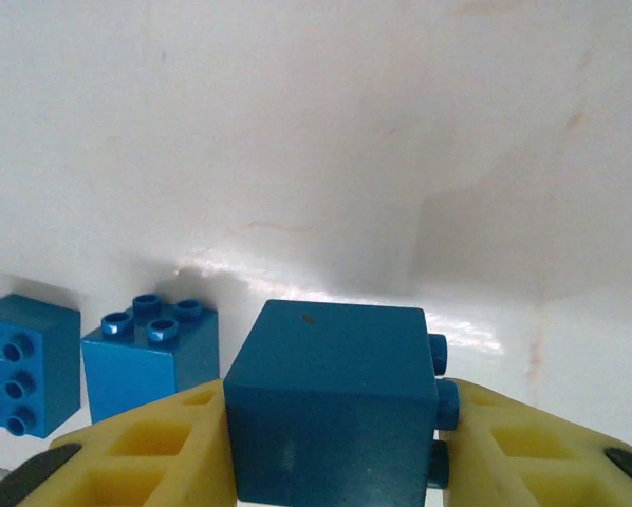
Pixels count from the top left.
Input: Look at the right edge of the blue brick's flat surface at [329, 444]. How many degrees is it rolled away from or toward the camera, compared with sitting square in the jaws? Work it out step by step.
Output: Normal (right, down, forward): (-0.12, 0.33, -0.94)
Line between the fingertips: (1.00, 0.01, -0.06)
Result: toward by 4°
